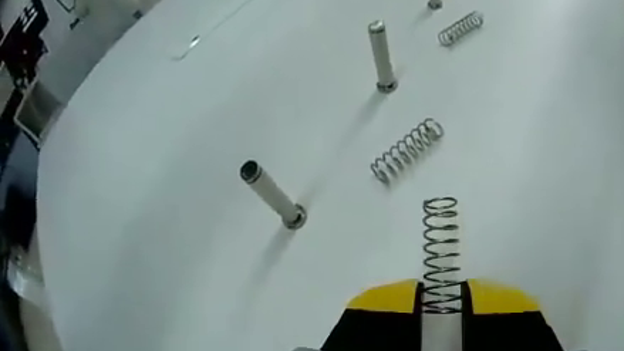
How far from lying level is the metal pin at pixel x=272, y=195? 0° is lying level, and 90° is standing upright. 89°
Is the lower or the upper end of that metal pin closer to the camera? upper
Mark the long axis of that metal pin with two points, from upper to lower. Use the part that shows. x=243, y=164 and x=302, y=224
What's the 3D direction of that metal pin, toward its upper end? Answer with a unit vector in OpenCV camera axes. x=-0.35, y=-0.50, z=-0.79
